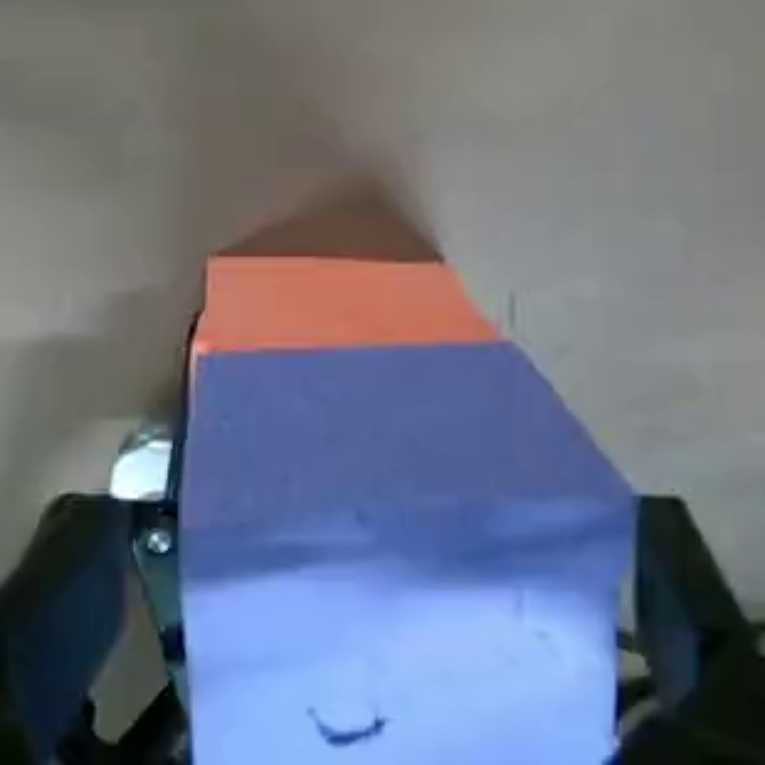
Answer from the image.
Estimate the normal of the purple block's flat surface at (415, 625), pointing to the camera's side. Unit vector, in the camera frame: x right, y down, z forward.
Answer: [0.12, 0.27, -0.96]
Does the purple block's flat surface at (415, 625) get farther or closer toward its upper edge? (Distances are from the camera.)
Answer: Closer
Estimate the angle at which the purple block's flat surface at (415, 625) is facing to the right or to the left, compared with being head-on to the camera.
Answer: 10 degrees right
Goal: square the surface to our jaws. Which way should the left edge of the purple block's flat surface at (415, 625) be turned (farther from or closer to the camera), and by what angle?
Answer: Turn it 10 degrees farther from the camera
